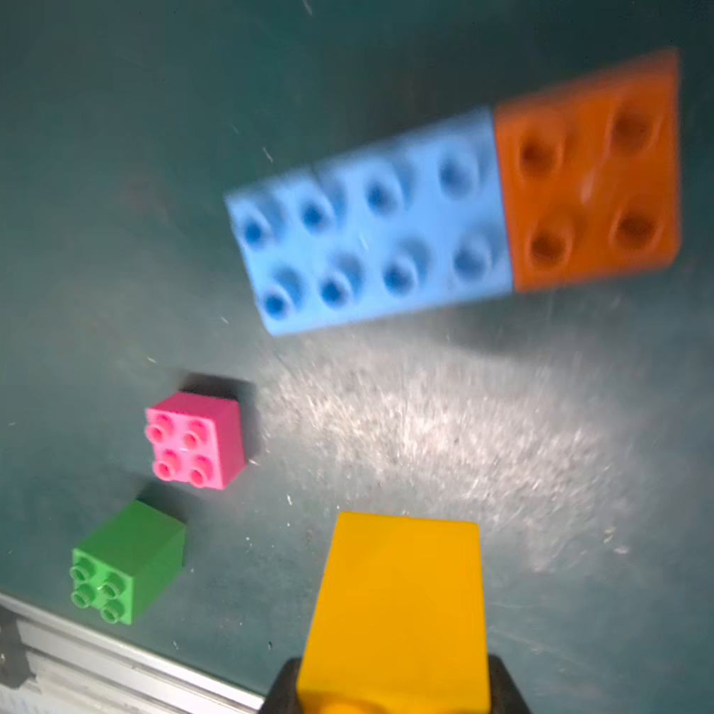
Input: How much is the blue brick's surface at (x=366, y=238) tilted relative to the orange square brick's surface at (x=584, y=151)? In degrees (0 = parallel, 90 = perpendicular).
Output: 4 degrees
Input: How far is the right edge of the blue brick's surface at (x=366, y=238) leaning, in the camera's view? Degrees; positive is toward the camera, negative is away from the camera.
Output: 18
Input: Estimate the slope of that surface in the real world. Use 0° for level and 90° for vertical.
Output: 2 degrees
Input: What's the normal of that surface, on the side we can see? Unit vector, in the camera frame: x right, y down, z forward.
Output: (-0.32, 0.32, -0.89)
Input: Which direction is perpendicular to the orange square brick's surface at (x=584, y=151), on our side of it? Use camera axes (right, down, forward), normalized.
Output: (-0.29, 0.26, -0.92)
